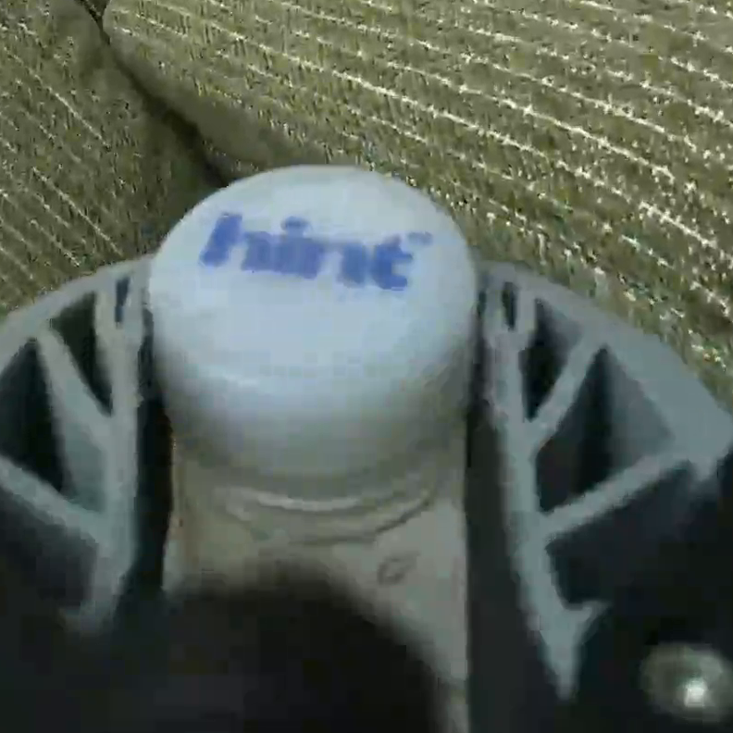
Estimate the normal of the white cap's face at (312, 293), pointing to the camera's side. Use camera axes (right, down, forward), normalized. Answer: (0.02, -0.41, -0.91)
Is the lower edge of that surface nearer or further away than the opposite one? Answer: nearer
